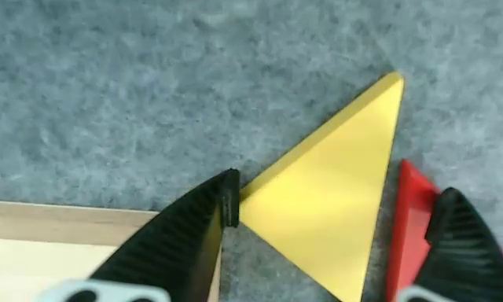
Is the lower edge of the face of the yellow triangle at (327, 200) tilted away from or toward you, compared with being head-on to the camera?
Away.
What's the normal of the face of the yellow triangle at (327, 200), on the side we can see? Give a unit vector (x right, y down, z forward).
[-0.03, 0.51, -0.86]
